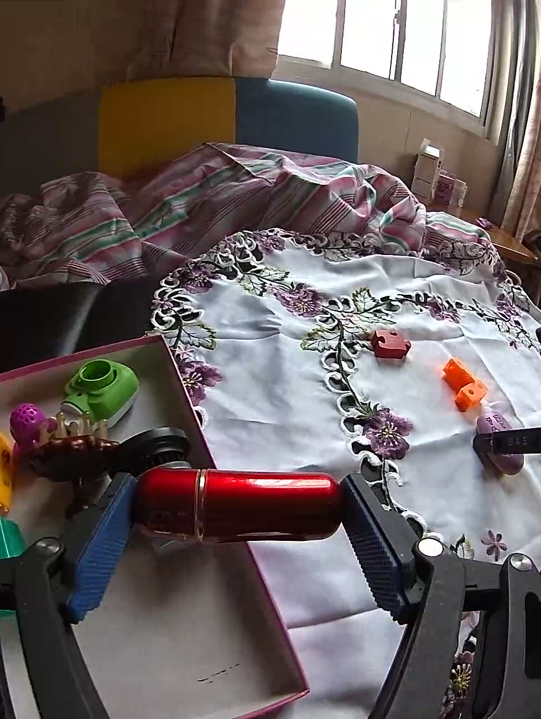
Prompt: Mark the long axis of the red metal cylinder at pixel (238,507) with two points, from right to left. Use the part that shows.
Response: (342,507) and (134,499)

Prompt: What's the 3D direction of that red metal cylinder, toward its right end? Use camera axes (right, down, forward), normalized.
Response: (0.99, 0.05, 0.11)

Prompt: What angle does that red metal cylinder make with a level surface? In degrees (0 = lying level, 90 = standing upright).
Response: 0°

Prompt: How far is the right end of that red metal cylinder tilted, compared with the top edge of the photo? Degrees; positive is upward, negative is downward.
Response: -2

